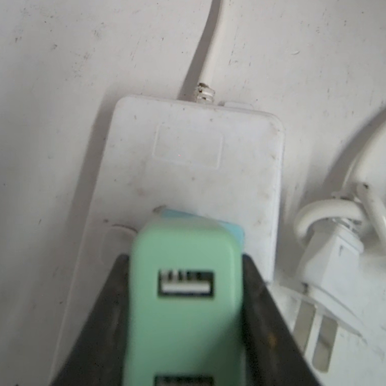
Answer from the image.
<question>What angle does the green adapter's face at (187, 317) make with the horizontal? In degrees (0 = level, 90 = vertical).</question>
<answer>13 deg.</answer>
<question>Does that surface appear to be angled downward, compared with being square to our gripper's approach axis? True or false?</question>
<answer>False.</answer>
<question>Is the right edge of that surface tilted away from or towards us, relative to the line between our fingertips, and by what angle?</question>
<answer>0 deg.</answer>
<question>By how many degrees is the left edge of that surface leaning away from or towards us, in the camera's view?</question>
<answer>Towards by 1 deg.</answer>
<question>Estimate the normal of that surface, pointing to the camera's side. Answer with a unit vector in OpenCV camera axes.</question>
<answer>(0.04, 0.01, -1.00)</answer>
